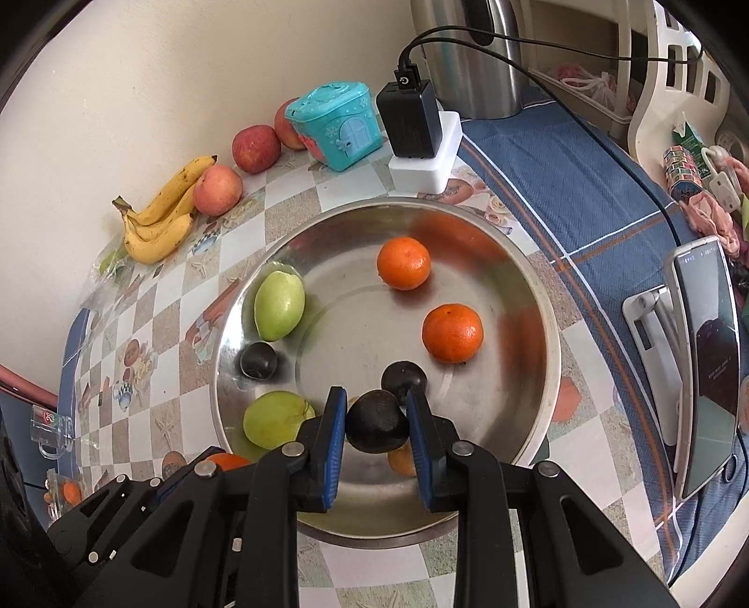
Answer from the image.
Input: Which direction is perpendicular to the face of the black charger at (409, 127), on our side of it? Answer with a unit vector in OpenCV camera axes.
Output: (-0.29, 0.90, -0.33)
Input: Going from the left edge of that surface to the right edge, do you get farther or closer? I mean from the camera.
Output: closer
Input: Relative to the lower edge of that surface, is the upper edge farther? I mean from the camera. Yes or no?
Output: no
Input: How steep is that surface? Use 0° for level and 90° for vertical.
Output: 89°
